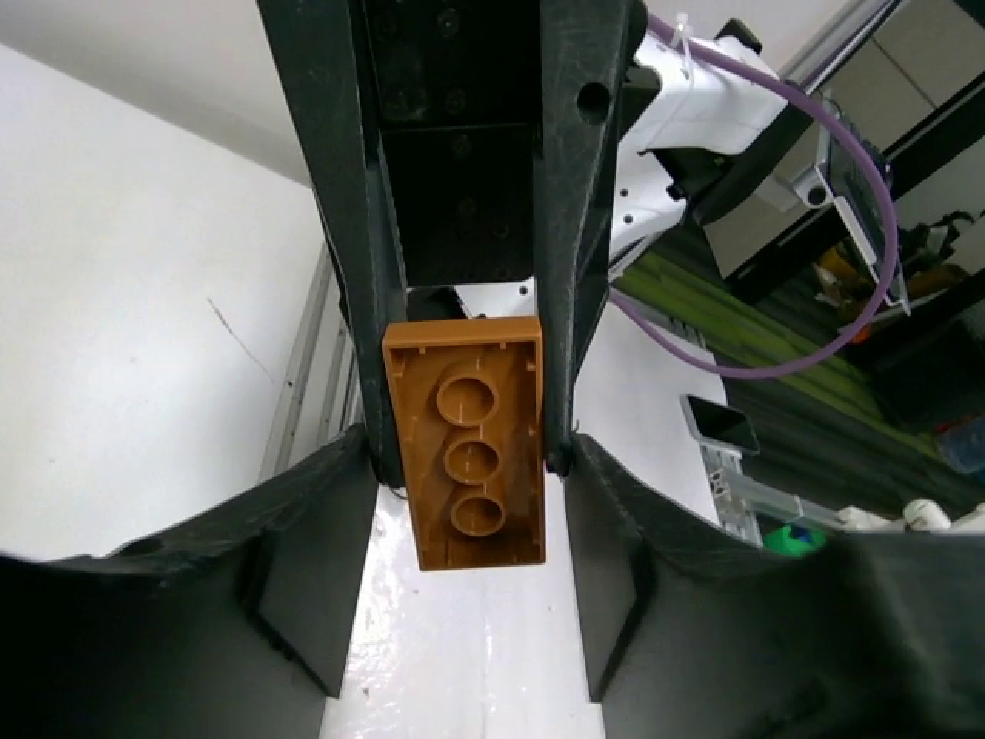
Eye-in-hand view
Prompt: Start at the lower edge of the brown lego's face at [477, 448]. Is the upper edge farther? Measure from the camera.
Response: no

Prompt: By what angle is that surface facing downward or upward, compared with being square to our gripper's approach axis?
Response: 25 degrees upward

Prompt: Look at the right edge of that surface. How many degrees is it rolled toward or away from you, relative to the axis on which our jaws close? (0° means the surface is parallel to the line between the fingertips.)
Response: 0 degrees

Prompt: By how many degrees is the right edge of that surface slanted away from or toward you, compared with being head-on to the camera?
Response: 1 degree toward me

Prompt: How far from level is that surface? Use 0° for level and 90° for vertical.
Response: 68 degrees

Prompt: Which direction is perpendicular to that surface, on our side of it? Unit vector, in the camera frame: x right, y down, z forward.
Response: (0.00, 0.42, -0.91)

